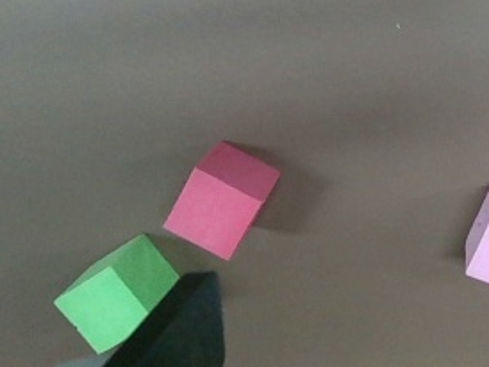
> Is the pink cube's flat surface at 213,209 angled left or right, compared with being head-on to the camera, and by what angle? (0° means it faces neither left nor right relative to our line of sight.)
22° left.
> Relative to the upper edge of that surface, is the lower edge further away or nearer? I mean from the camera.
Further away.
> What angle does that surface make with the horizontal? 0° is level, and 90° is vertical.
0°.
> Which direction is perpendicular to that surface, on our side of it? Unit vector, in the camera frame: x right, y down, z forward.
(-0.31, 0.38, -0.87)
